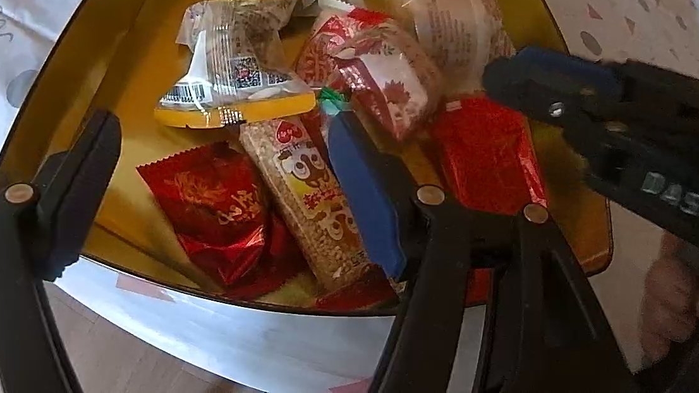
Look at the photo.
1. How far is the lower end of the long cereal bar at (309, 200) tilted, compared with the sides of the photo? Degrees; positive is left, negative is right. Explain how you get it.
Ends: lower (351, 285); upper (266, 113)
Result: -26
